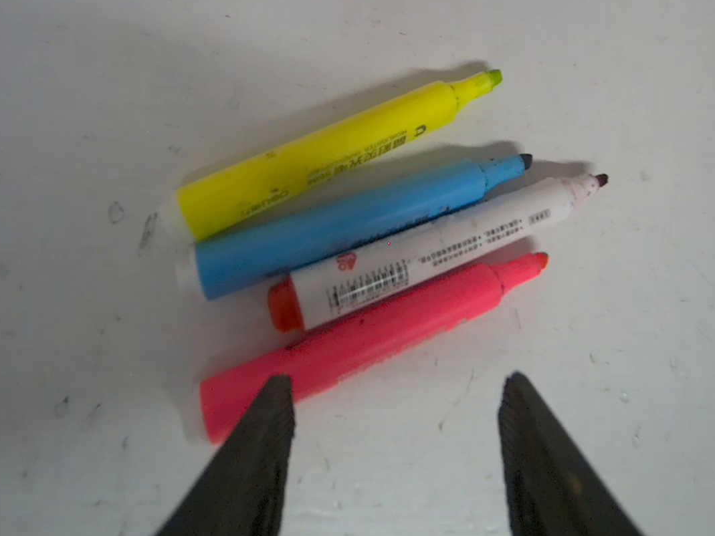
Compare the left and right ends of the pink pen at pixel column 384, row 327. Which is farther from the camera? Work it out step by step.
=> Ends: right column 548, row 258; left column 201, row 405
Axis, left to right (right, down, forward): (0.93, -0.30, 0.20)
Result: right
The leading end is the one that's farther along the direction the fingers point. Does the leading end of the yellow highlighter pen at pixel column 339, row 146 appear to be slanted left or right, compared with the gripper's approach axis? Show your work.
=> Ends: right column 501, row 74; left column 162, row 226
Axis, left to right (right, down, forward): (0.88, -0.44, 0.19)
Fingers: (0.05, -0.67, 0.74)
Result: right
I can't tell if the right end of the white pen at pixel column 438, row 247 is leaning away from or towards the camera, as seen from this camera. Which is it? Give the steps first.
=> Ends: right column 607, row 176; left column 271, row 317
Axis, left to right (right, down, forward): (0.92, -0.33, 0.20)
Result: away
